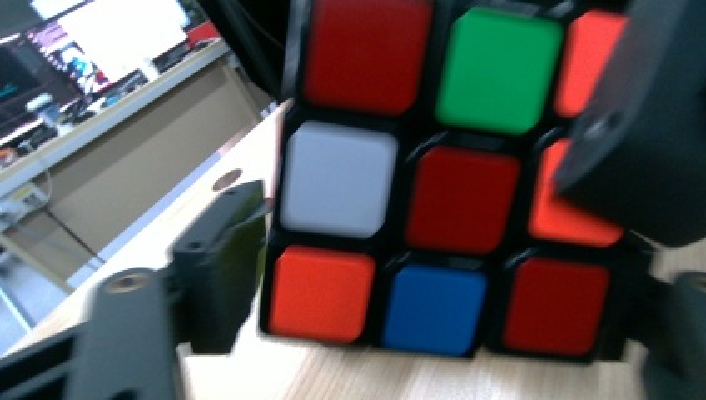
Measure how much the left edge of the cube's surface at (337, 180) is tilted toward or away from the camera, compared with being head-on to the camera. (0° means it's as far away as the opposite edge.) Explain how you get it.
Normal (right, down, forward): (0.00, 0.23, -0.97)
Result: away by 3°

